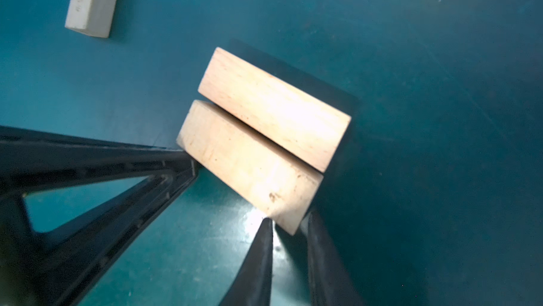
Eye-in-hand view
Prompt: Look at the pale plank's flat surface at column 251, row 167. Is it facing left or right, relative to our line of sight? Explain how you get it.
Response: Normal (right, down, forward): (-0.36, 0.10, -0.93)
Result: left

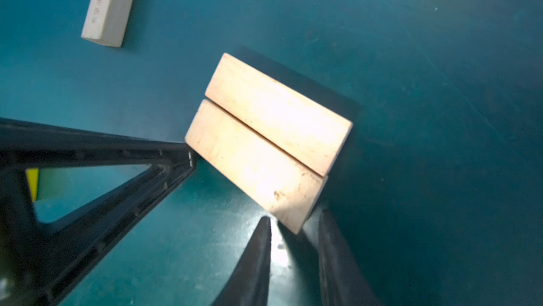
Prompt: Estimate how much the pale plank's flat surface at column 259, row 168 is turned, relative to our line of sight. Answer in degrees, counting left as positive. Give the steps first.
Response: Normal (right, down, forward): (-0.39, 0.00, -0.92)
Result: 26

